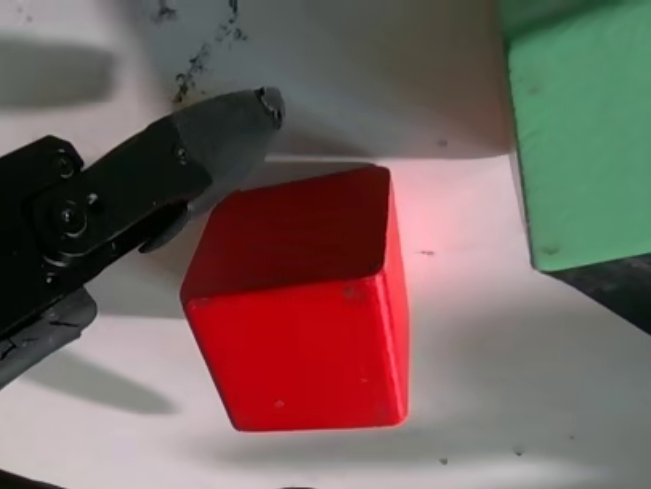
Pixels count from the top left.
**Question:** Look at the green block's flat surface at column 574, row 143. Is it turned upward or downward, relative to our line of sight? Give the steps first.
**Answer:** Normal (right, down, forward): (-0.08, 0.56, -0.82)
Result: downward

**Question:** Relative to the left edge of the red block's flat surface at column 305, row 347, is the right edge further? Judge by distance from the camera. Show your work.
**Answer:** Normal (right, down, forward): (-0.11, 0.48, -0.87)
Result: no

